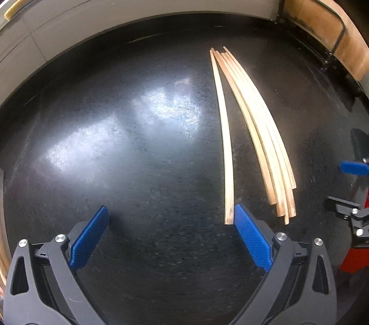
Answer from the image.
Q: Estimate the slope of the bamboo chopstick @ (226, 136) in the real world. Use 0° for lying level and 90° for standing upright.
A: 0 deg
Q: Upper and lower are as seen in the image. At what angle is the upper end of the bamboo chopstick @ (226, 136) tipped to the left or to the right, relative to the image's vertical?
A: 6 deg left
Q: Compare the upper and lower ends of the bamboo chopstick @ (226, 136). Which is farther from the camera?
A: upper
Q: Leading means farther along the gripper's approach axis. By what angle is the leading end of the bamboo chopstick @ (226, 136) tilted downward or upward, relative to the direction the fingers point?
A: 54 deg up
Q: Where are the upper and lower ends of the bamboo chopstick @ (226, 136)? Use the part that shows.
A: (210, 50) and (228, 224)
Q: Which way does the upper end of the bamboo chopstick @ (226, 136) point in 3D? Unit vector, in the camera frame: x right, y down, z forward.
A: [0.05, -0.93, 0.35]
